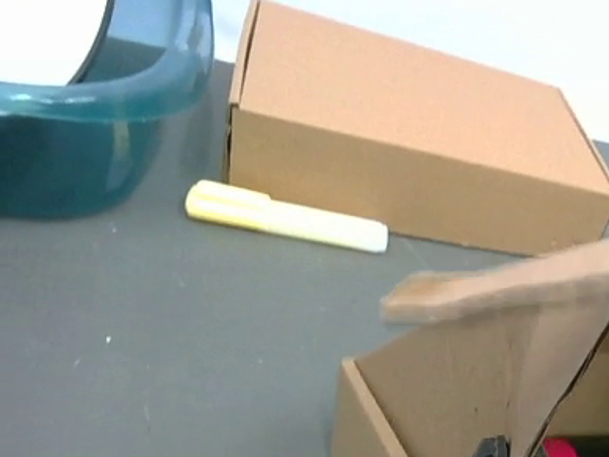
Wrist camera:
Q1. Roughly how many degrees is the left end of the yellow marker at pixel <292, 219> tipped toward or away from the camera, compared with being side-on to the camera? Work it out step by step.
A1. Ends: left <185, 197>; right <388, 240>
Axis, right to left (right, down, forward): (-0.98, -0.18, -0.07)
Result: toward the camera by 3°

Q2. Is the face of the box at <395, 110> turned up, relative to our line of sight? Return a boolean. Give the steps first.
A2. Normal (right, down, forward): (0.14, -0.80, -0.58)
Result: true

